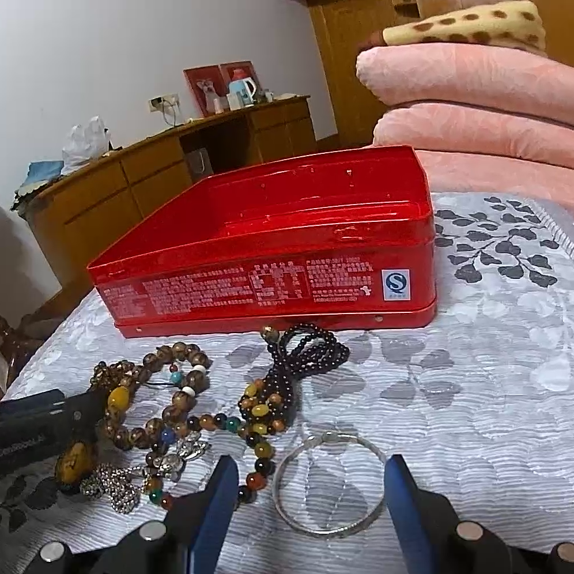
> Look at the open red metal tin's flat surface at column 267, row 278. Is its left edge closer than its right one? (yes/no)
no
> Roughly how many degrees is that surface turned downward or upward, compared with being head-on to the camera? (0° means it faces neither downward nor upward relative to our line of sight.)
32 degrees down
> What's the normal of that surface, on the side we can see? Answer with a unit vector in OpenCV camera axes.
(-0.26, 0.52, -0.81)
